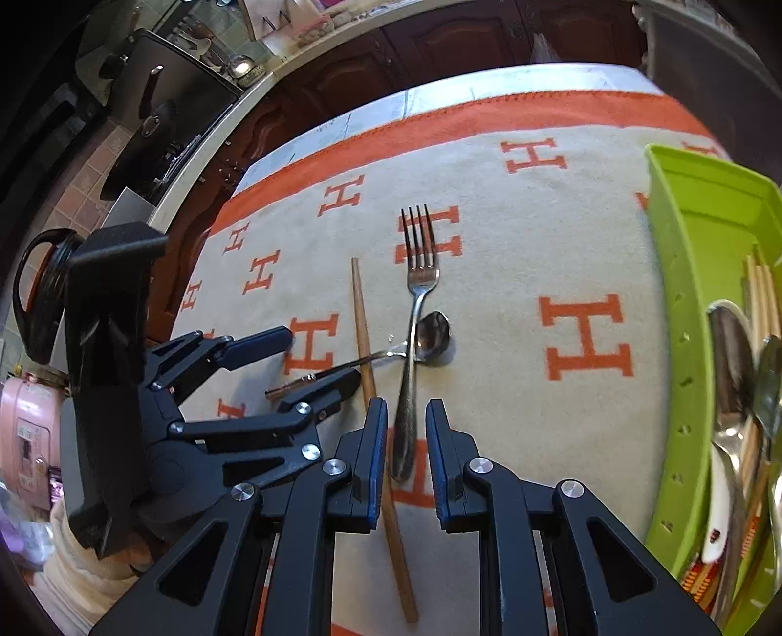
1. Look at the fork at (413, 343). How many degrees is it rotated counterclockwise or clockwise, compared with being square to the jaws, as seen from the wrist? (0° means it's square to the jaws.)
6° CW
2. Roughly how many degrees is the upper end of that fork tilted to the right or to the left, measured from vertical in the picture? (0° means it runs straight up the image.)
5° right
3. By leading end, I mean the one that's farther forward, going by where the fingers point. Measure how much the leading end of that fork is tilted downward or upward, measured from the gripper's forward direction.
55° up
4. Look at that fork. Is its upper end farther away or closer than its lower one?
farther away
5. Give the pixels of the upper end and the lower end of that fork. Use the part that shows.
(425, 204) and (400, 481)
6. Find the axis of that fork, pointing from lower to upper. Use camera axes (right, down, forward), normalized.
[0.11, -0.91, 0.39]
